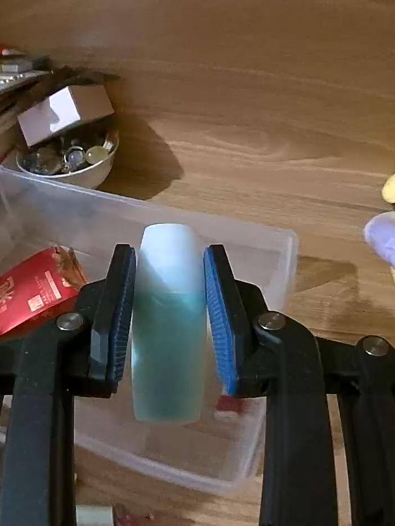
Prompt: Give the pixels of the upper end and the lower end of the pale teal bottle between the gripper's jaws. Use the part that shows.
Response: (171, 223) and (163, 423)

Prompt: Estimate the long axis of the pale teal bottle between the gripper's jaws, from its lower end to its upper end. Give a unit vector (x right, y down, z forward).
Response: x=0.01, y=-0.97, z=0.26

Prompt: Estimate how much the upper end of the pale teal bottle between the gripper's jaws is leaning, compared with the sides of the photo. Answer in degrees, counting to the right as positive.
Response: 2

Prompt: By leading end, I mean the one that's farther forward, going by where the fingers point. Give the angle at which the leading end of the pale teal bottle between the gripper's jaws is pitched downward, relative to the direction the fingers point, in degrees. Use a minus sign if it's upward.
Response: -45

